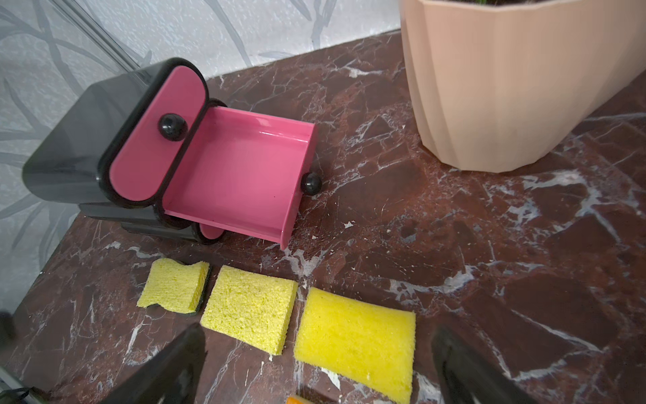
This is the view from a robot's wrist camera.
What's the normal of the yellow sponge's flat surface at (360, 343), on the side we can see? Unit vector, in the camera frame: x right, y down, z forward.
[-0.32, -0.46, -0.83]

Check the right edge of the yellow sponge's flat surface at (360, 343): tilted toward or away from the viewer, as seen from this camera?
Toward the viewer.

